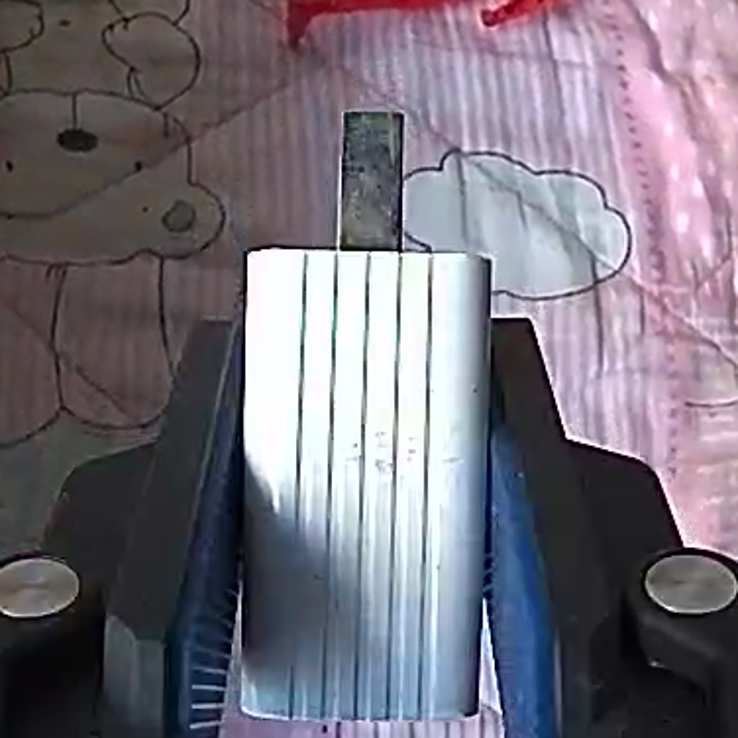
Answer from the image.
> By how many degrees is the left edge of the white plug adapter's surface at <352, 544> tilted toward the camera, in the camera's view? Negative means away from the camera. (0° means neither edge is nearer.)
-1
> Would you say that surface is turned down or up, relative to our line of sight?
Down
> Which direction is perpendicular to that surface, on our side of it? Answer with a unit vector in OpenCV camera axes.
x=-0.01, y=0.14, z=-0.99
